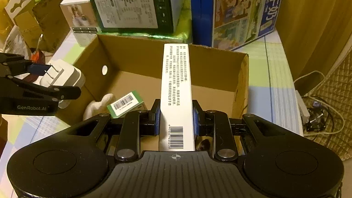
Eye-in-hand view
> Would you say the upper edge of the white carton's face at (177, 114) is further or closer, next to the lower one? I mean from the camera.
further
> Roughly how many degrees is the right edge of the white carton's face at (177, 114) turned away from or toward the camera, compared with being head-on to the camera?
0°
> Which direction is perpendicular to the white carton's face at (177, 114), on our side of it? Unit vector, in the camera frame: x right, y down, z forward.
x=-0.01, y=-0.49, z=-0.87
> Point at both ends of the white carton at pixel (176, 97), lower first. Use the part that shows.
(176, 151) and (176, 43)
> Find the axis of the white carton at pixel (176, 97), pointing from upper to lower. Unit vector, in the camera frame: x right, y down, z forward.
x=0.00, y=0.87, z=-0.50
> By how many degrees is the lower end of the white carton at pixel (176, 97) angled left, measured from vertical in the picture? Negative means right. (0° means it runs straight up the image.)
0
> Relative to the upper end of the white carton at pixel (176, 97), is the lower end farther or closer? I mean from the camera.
closer
